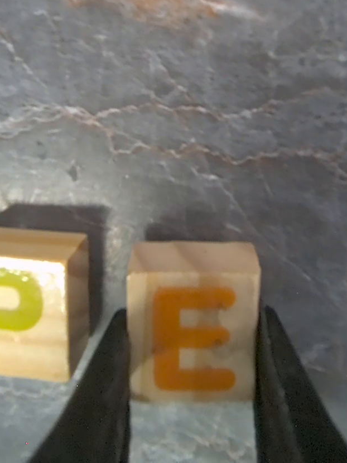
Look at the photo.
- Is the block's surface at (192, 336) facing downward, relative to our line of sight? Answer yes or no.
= Yes.
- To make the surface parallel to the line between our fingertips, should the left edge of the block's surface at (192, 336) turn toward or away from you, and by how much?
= 0°.
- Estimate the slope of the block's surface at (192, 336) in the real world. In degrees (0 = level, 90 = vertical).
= 5°.
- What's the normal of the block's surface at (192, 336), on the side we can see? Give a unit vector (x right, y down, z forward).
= x=-0.04, y=0.39, z=-0.92
